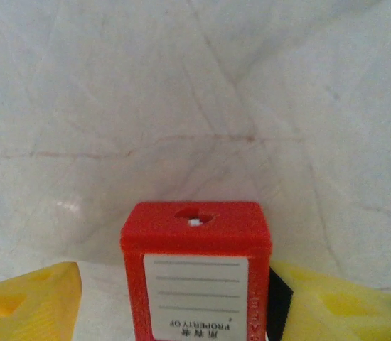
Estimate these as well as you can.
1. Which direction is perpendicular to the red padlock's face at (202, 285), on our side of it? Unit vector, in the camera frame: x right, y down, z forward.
x=-0.03, y=0.32, z=-0.95
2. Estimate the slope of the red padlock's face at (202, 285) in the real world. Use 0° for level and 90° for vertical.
1 deg
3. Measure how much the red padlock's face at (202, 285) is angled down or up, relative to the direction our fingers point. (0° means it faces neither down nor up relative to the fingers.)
up by 8 deg
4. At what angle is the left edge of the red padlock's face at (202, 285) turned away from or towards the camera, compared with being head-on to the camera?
away from the camera by 2 deg
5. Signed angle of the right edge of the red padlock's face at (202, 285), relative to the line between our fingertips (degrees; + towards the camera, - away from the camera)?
7
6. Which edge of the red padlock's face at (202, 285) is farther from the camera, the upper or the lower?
the lower edge
